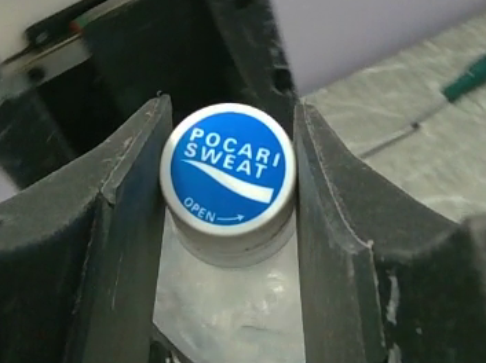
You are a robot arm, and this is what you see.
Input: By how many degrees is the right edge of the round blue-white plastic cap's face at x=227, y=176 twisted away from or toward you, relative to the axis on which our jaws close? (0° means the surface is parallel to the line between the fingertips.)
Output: 2° toward
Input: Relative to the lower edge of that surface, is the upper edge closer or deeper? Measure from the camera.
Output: deeper
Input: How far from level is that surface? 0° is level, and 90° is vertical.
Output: 28°
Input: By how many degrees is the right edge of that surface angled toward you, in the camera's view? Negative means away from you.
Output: 5
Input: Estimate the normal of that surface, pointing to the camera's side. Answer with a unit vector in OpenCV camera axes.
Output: [-0.07, -0.23, -0.97]
